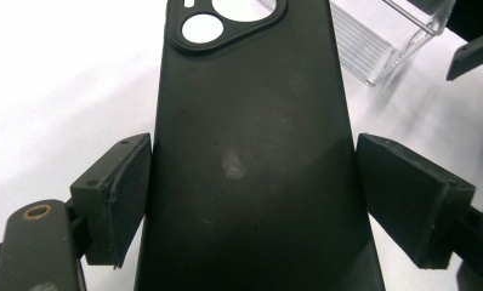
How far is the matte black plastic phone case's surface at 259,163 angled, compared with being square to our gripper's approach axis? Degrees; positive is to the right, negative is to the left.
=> -5
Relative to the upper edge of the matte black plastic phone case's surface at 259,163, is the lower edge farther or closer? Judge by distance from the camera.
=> closer
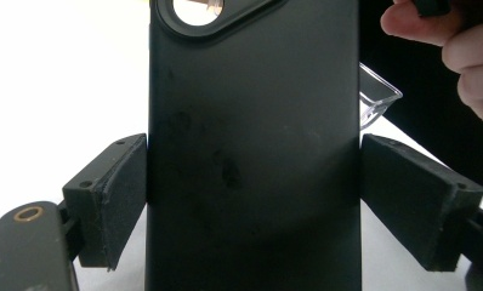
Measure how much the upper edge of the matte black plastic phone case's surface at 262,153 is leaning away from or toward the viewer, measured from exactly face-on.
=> 4 deg away from the viewer
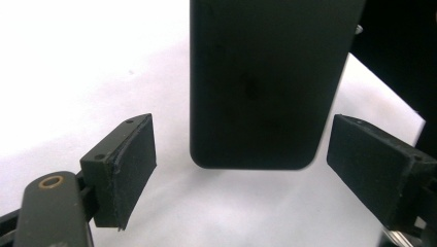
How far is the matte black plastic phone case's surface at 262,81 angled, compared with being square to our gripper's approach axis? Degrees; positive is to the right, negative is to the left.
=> 3
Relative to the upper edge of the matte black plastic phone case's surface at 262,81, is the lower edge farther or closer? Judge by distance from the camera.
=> farther
